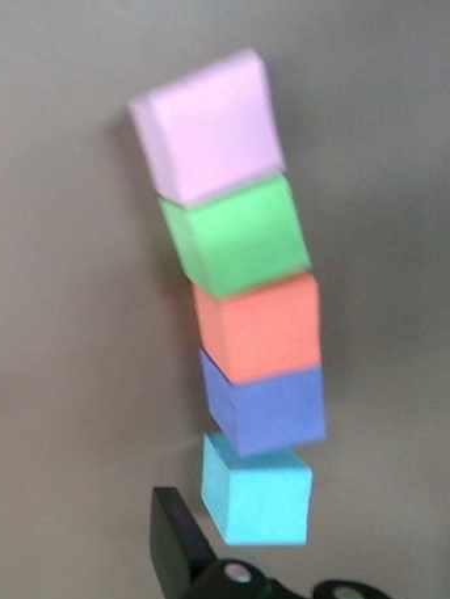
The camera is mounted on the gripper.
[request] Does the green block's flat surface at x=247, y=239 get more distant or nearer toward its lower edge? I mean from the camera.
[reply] more distant
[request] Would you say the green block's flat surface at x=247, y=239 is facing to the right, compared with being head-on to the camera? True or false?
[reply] true
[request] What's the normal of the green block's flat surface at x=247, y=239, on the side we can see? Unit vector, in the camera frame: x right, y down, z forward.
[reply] x=0.32, y=0.34, z=-0.88
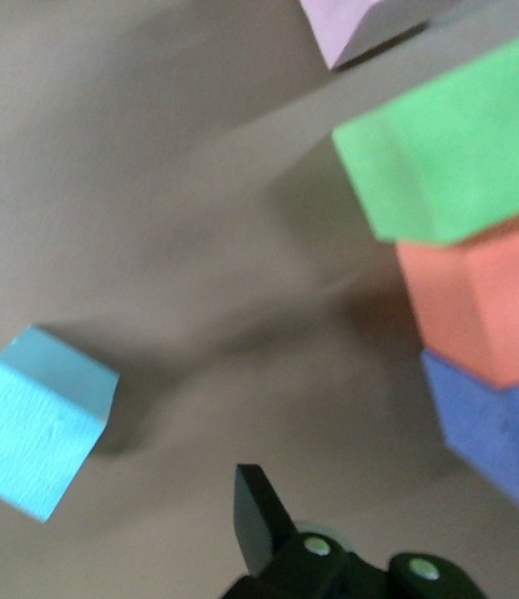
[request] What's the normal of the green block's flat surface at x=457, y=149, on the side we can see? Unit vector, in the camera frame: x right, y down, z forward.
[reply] x=0.15, y=0.24, z=-0.96
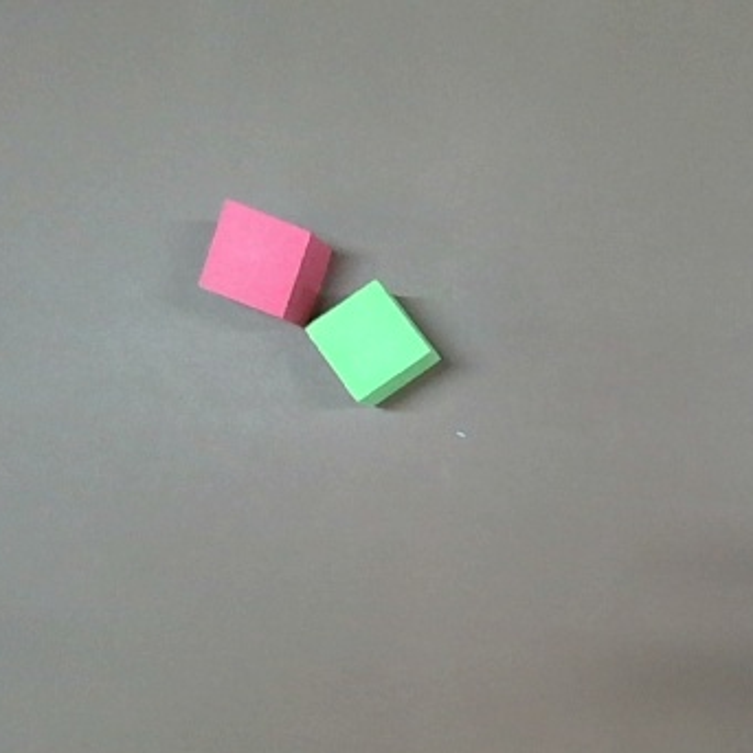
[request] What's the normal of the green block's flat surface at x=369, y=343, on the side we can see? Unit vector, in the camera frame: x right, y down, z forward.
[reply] x=-0.19, y=-0.08, z=-0.98
